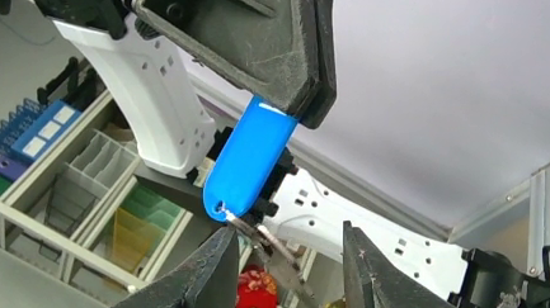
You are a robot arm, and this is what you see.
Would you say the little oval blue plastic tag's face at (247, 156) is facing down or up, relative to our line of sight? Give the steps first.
Normal (right, down, forward): (-0.52, -0.36, -0.77)
Result: up

